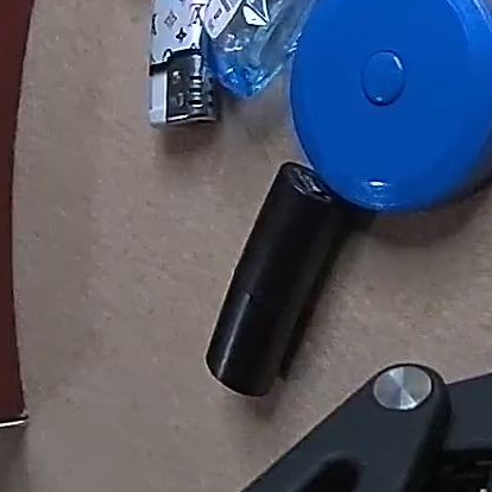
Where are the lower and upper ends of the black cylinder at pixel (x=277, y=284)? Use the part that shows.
(x=234, y=392) and (x=327, y=177)
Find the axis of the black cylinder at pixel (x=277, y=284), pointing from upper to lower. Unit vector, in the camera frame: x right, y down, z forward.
(-0.40, 0.80, 0.44)
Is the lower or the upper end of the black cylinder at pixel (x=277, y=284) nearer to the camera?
upper
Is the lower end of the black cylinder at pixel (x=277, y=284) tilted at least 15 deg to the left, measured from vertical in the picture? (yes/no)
yes
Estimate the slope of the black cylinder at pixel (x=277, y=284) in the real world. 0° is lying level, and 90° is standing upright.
0 deg
